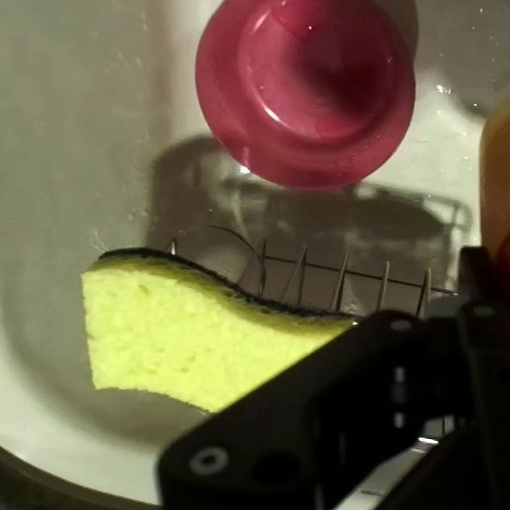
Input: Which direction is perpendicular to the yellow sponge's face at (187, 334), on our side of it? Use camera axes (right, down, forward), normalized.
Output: x=-0.28, y=0.53, z=-0.80
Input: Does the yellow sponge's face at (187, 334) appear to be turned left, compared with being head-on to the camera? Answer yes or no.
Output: yes
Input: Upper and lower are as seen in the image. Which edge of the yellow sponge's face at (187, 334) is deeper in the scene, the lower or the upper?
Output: lower
